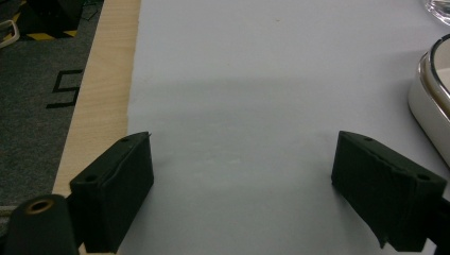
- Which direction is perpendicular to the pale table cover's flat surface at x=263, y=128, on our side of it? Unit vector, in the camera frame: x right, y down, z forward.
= [-0.02, -0.49, -0.87]
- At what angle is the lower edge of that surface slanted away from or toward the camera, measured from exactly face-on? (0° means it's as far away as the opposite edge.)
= Toward the camera by 30°
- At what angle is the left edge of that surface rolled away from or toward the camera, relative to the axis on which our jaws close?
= Away from the camera by 1°
